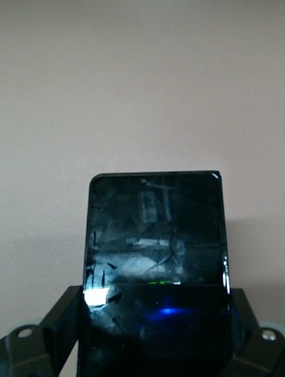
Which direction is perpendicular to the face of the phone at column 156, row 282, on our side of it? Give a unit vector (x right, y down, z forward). (-0.14, -0.33, -0.93)
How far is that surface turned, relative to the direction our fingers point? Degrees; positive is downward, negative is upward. -25
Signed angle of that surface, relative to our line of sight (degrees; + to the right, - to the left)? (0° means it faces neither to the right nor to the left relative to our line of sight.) -6
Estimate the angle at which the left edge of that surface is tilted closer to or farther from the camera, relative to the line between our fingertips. farther from the camera by 2°
